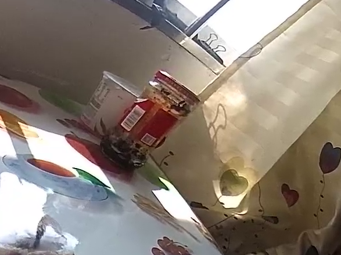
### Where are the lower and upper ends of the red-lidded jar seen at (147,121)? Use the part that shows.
(116,163) and (180,81)

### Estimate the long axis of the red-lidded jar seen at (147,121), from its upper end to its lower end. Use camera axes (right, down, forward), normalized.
x=-0.60, y=0.79, z=0.12

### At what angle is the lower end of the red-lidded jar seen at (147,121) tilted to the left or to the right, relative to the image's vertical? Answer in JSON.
{"direction": "left", "degrees": 38}

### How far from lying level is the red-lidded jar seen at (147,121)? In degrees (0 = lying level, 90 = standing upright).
87 degrees.

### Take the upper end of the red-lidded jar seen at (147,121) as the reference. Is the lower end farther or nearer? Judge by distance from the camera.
Farther.

